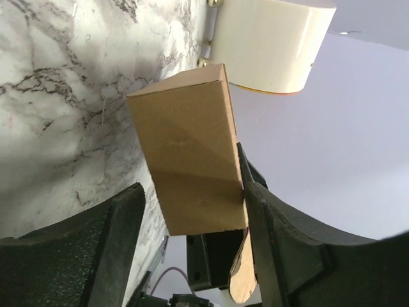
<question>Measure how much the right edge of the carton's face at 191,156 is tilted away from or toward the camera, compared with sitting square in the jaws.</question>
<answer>toward the camera by 3 deg</answer>
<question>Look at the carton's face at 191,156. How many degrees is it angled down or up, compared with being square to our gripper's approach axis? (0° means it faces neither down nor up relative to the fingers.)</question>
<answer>up by 27 deg</answer>
